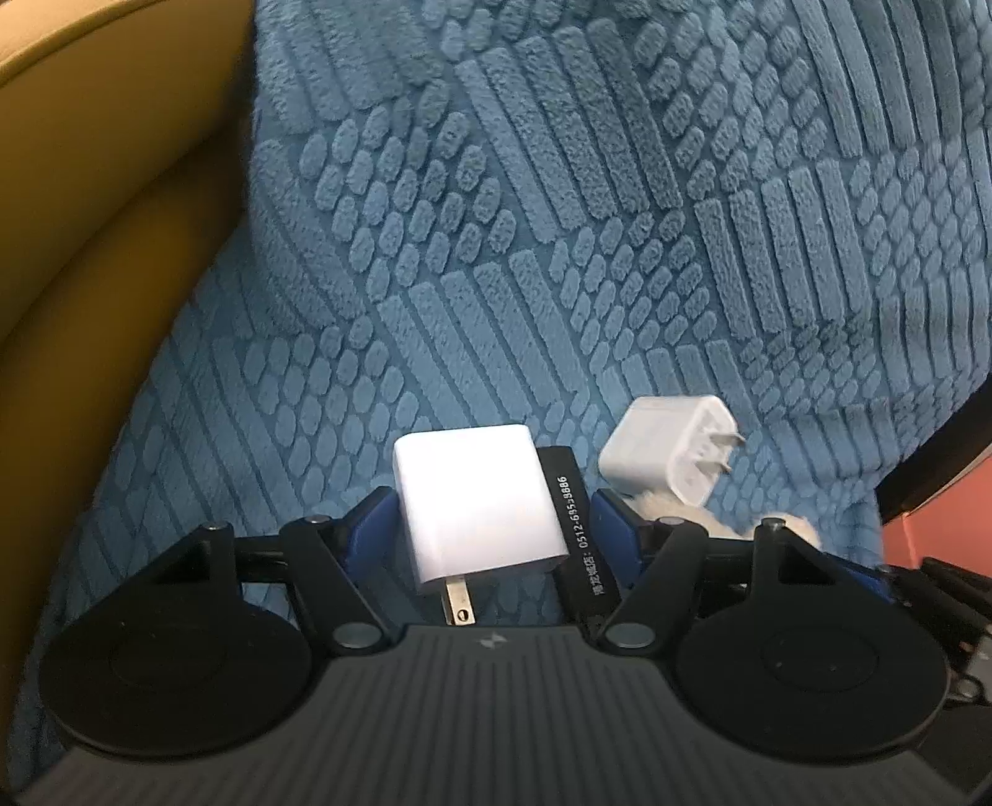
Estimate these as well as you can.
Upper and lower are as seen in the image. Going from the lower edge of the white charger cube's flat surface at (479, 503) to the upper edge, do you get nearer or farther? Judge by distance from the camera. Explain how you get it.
Normal (right, down, forward): x=0.21, y=-0.51, z=-0.83
Result: farther
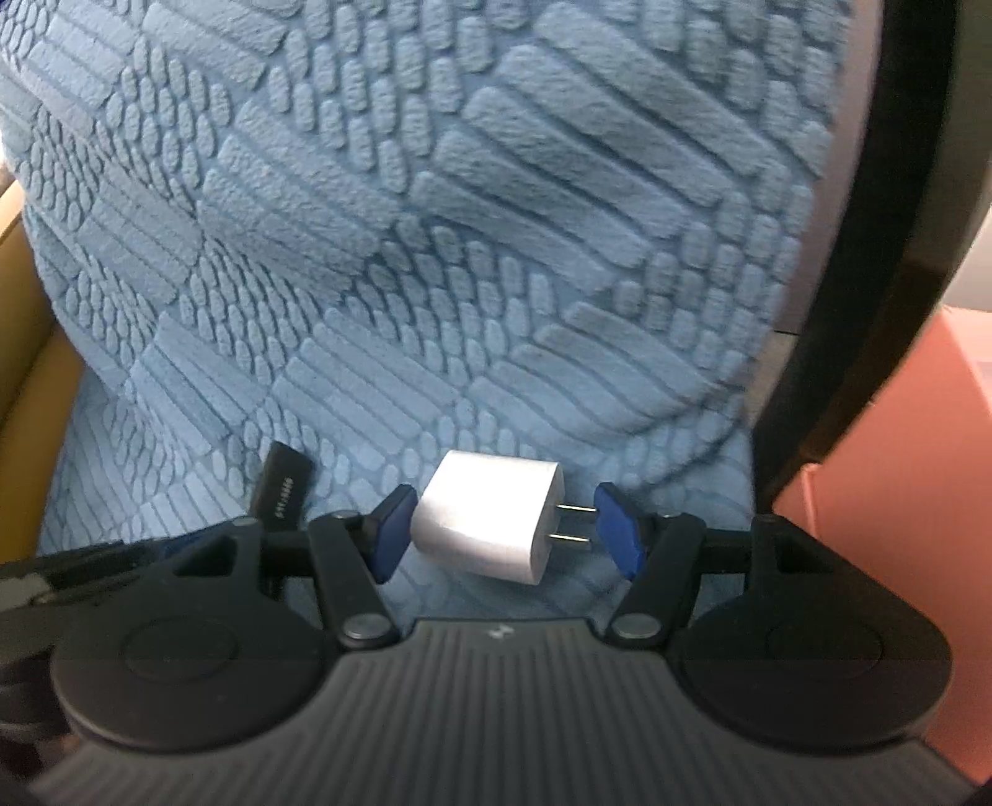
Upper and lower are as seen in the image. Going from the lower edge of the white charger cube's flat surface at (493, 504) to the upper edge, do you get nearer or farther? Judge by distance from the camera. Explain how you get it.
Normal (right, down, forward): x=-0.14, y=-0.73, z=-0.67
Result: farther
